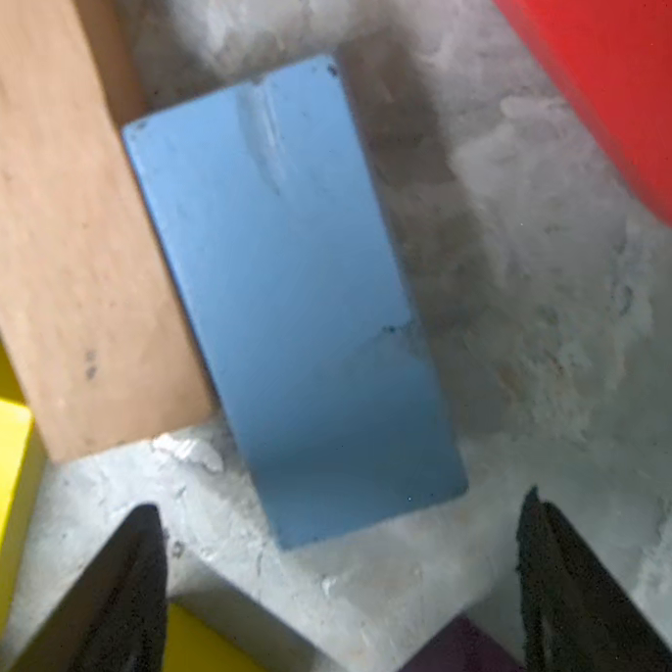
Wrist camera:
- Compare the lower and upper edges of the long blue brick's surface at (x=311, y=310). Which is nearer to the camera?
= the upper edge
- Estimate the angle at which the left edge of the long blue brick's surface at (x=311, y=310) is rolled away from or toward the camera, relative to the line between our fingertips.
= 0°
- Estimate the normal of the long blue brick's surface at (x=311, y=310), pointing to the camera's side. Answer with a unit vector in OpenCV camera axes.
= x=0.01, y=0.43, z=-0.90
